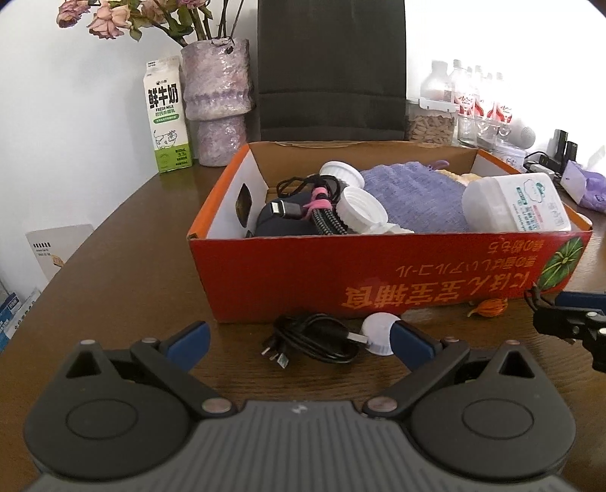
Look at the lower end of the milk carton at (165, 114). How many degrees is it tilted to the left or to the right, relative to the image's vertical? Right by 9°.
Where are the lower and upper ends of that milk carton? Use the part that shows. (176, 169) and (158, 59)
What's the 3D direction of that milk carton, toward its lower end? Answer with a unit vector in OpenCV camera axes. x=0.05, y=0.84, z=0.53
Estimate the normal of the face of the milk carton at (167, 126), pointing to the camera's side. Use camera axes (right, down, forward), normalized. x=0.26, y=0.51, z=-0.82
